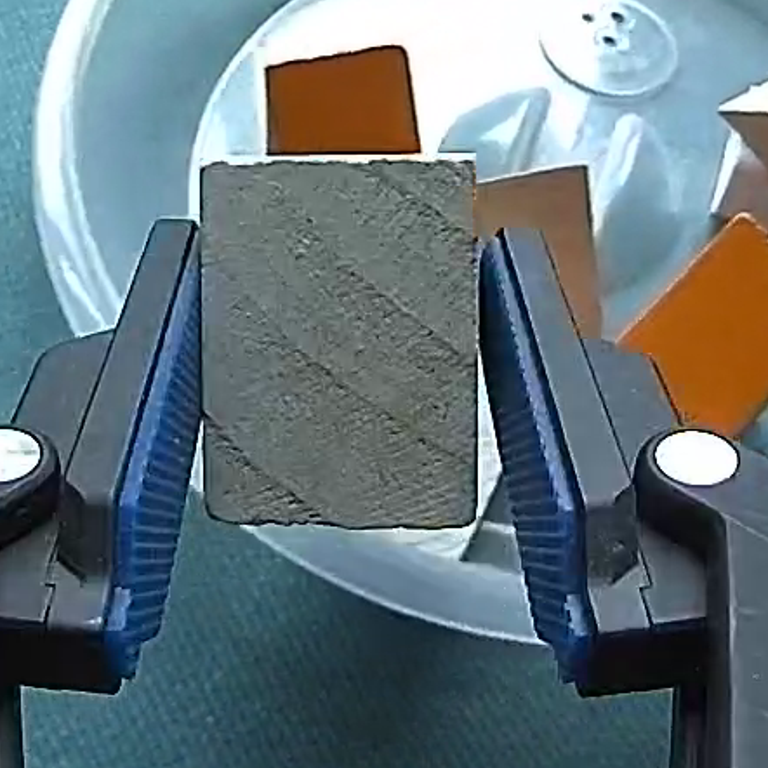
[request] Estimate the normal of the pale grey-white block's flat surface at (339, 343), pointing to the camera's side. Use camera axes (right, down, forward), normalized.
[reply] x=-0.02, y=0.16, z=-0.99
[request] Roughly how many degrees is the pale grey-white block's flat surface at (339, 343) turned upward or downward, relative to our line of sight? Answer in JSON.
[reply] {"direction": "down", "degrees": 7}
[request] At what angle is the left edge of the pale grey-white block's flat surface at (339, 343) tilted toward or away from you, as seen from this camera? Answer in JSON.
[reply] {"direction": "away", "degrees": 3}
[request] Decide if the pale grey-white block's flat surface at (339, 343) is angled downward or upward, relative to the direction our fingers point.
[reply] up
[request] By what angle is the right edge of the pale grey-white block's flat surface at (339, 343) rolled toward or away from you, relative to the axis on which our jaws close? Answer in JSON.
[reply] {"direction": "toward", "degrees": 4}
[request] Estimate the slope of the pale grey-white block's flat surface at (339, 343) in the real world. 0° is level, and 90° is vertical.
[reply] 34 degrees
